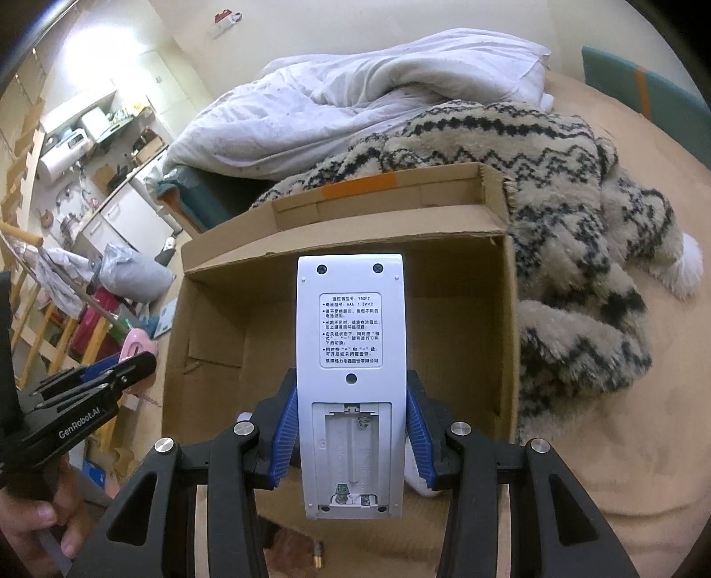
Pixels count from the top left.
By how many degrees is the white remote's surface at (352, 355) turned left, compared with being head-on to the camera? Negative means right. 3
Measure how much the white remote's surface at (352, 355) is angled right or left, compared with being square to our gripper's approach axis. left by 3 degrees
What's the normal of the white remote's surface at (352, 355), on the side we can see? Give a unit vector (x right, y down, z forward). x=-0.04, y=-0.20, z=-0.98
